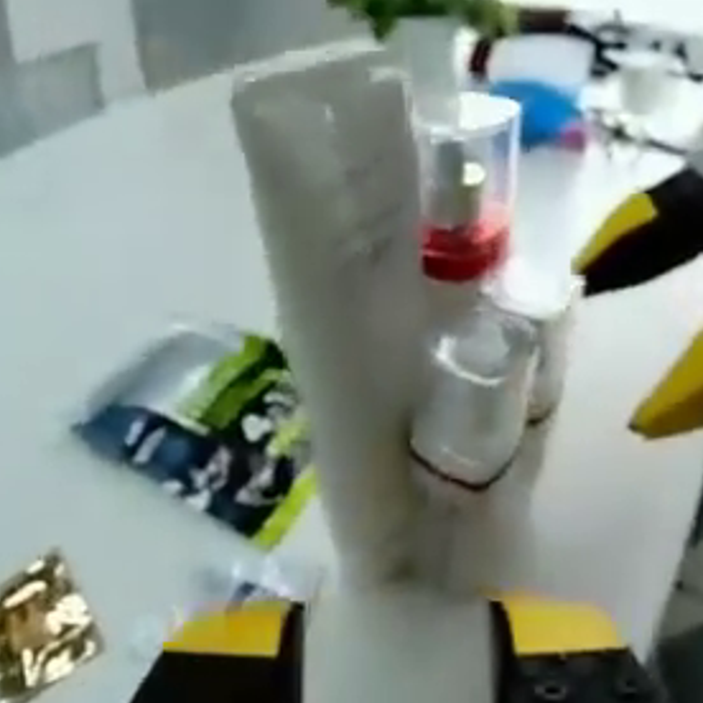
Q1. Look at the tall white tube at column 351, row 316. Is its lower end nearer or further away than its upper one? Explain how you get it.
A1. Ends: lower column 375, row 580; upper column 332, row 53
Axis, upper to lower (right, down, forward): x=0.07, y=0.81, z=0.58
Result: further away

